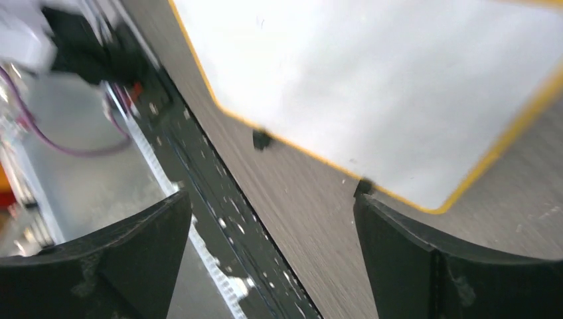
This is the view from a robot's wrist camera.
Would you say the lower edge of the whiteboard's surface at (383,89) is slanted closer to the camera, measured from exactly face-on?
Nope.
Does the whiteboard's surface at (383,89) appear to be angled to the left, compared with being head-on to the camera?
Yep.
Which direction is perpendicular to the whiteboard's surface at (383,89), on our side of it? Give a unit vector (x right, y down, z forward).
[-0.57, 0.72, -0.39]
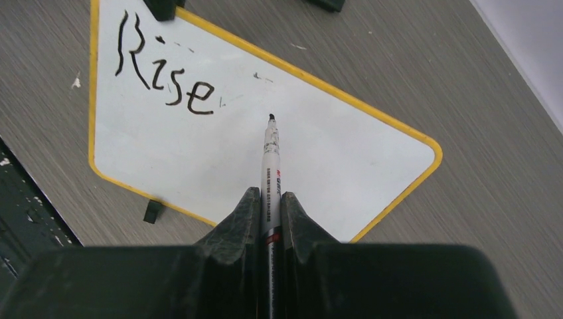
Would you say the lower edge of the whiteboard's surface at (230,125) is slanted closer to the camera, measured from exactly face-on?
Nope.
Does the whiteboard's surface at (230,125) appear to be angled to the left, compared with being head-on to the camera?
Yep.
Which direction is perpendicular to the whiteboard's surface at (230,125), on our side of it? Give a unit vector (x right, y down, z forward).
[-0.17, 0.58, -0.80]
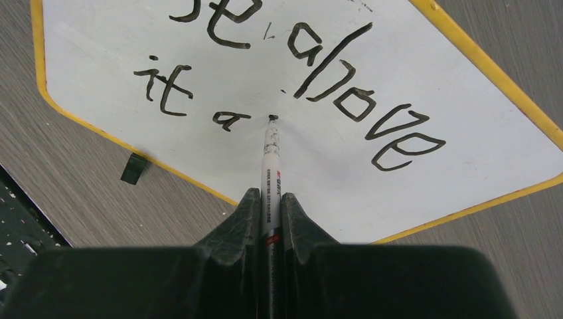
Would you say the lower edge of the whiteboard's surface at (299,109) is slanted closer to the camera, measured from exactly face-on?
Nope.
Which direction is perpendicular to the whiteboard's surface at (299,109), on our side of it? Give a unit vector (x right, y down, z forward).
[-0.20, 0.73, -0.65]
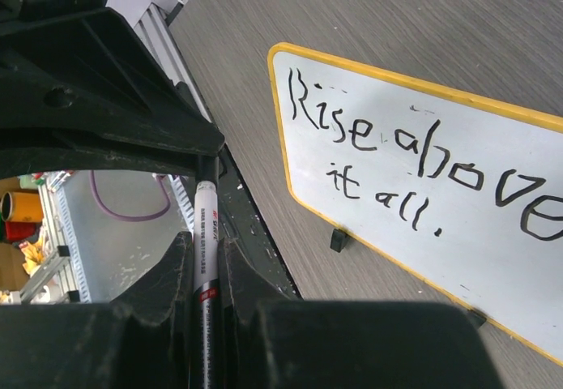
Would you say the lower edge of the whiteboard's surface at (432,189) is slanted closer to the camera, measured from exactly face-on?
Nope.
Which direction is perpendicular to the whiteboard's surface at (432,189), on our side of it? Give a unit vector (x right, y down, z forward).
[-0.67, 0.62, -0.41]
